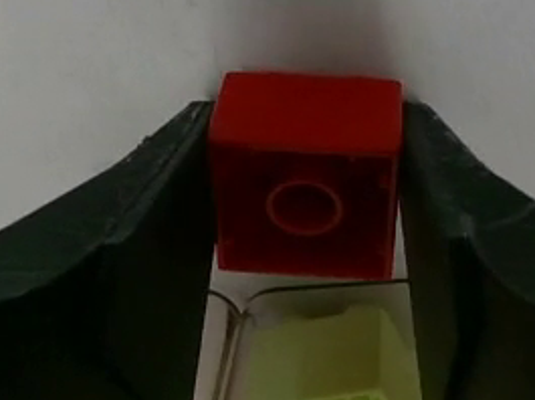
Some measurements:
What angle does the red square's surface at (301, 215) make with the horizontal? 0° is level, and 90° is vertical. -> 4°
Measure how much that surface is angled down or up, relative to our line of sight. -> 42° down
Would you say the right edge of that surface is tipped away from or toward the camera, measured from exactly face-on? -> toward
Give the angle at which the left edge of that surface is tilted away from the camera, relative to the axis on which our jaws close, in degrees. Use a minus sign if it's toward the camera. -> 5
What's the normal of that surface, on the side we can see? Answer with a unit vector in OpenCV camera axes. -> x=-0.16, y=0.65, z=-0.74
